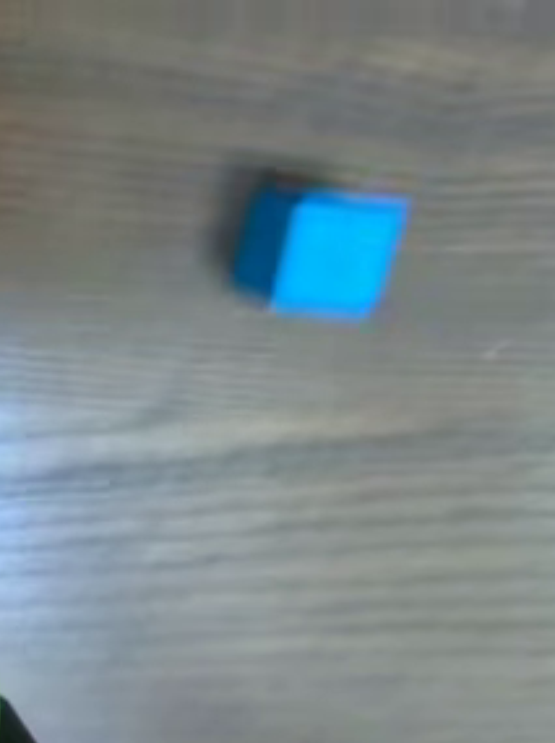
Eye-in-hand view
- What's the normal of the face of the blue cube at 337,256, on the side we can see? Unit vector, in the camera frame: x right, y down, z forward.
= [0.40, 0.23, -0.89]
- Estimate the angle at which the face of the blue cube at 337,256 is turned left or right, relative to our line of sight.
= 27° right.
